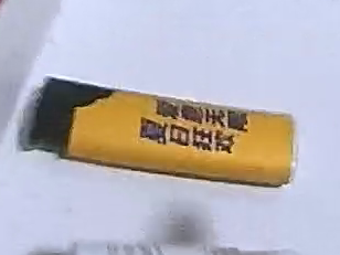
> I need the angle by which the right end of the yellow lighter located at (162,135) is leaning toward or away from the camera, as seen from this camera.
away by 2 degrees
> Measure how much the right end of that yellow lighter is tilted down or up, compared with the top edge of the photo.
down by 9 degrees
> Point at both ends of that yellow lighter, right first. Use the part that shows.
(294,154) and (32,110)
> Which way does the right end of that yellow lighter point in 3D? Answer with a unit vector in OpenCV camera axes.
(0.99, 0.17, 0.04)
